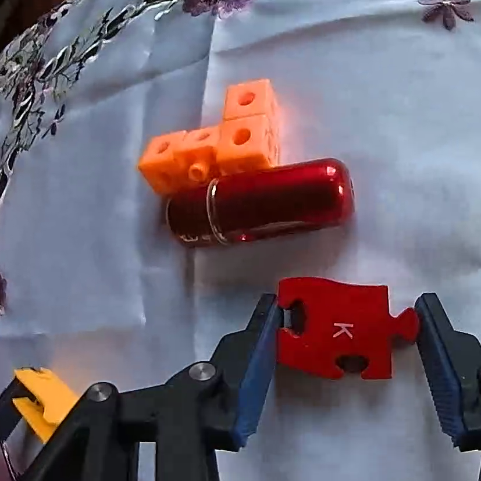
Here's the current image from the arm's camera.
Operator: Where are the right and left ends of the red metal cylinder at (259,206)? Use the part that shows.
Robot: (352,189) and (167,225)
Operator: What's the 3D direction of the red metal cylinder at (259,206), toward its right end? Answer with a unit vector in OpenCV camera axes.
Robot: (0.92, -0.16, -0.35)
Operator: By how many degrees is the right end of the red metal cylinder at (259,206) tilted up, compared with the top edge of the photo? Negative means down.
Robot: 11
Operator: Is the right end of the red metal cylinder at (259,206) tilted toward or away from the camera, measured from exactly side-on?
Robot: Toward
